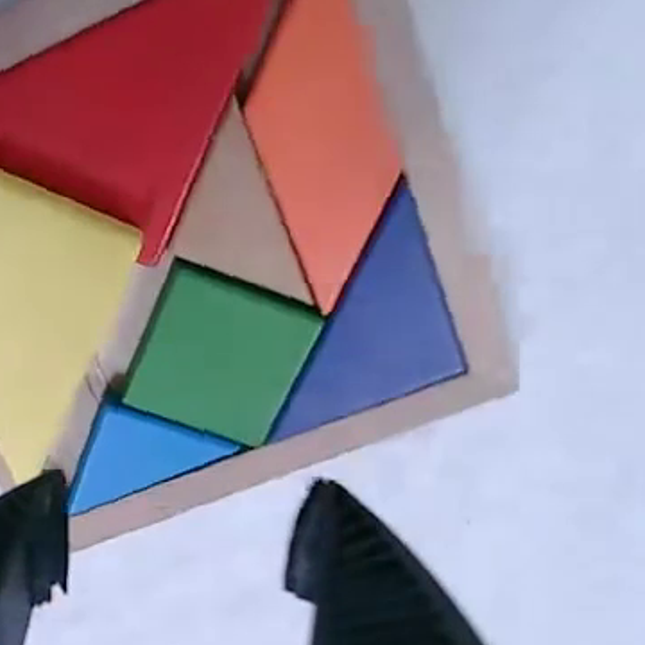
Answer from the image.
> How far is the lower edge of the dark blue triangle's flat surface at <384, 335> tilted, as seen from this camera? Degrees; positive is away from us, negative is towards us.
26
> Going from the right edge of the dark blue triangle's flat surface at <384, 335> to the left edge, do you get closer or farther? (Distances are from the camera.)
Closer
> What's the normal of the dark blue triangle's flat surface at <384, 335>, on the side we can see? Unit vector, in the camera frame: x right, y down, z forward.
[0.26, 0.40, -0.88]
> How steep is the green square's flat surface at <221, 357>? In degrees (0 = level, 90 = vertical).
1°
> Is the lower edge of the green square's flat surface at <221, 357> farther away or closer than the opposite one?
Farther away
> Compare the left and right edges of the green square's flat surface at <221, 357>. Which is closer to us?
The left edge
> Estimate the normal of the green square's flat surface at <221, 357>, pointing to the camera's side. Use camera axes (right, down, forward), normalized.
[0.25, 0.40, -0.88]
